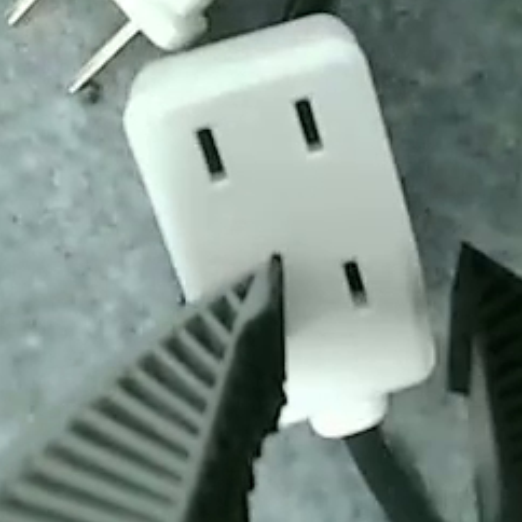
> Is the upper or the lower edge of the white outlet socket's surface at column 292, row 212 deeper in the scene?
lower
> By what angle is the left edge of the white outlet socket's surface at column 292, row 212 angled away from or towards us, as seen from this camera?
6 degrees away
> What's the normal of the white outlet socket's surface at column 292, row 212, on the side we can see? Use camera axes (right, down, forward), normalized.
(-0.13, 0.36, -0.92)
